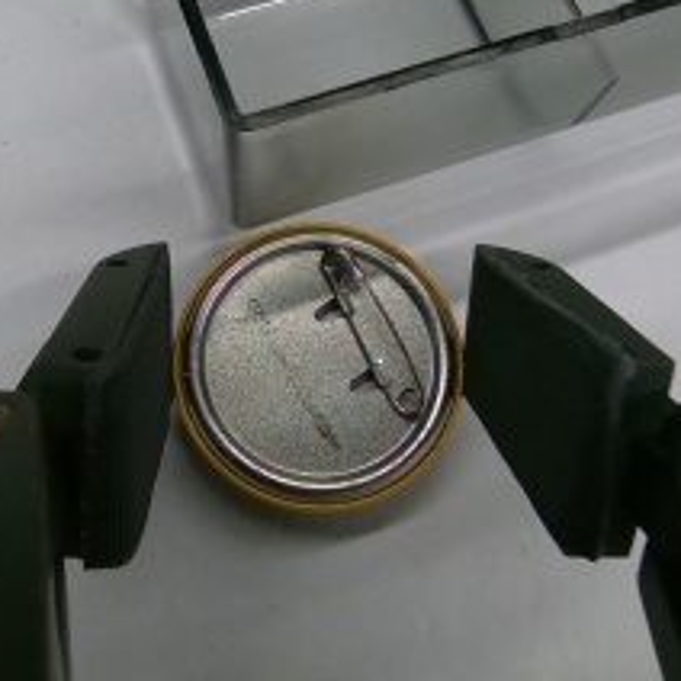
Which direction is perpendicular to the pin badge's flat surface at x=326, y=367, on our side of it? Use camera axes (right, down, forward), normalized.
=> x=0.11, y=-0.18, z=-0.98
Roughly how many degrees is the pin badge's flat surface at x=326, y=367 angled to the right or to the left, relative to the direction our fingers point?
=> right by 1°
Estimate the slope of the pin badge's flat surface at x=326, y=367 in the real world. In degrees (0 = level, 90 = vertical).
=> 2°
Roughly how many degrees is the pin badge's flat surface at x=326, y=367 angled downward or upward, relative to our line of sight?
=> up by 8°
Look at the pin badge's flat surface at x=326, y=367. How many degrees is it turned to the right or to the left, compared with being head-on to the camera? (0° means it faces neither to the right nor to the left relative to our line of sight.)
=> right by 5°
